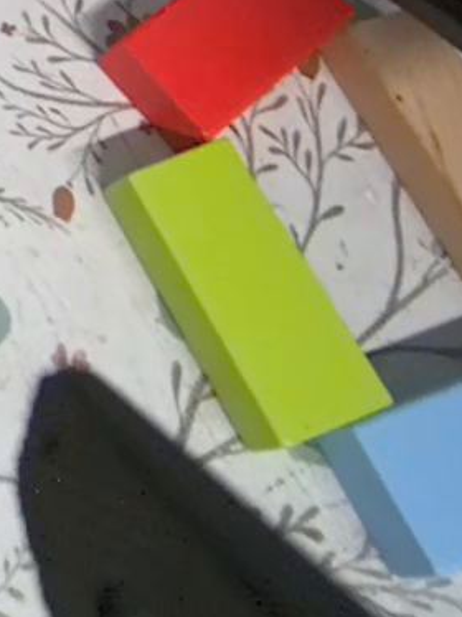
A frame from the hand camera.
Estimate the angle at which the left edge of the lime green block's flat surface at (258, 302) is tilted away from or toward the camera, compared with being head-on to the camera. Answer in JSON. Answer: {"direction": "toward", "degrees": 30}
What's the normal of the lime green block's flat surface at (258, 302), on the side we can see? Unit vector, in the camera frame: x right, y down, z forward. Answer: (0.47, -0.20, -0.86)
